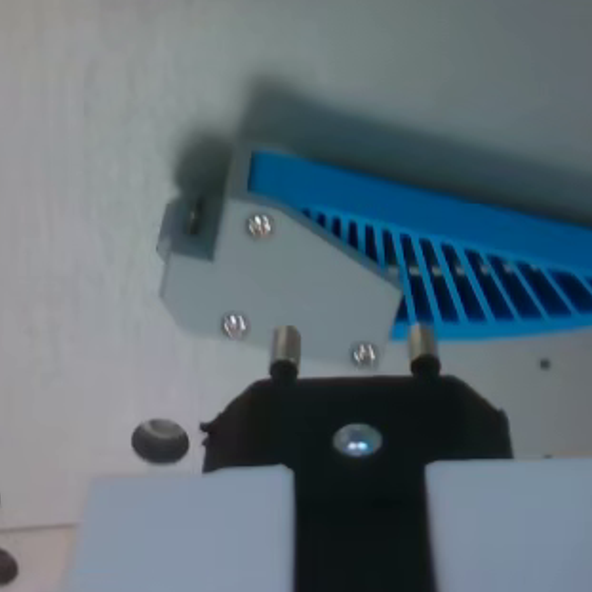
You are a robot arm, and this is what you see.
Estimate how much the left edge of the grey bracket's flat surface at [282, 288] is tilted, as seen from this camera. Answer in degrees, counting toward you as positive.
-2
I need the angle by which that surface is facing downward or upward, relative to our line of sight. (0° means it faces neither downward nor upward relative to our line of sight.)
30° down.
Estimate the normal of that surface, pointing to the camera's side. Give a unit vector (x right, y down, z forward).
x=-0.02, y=0.50, z=-0.86
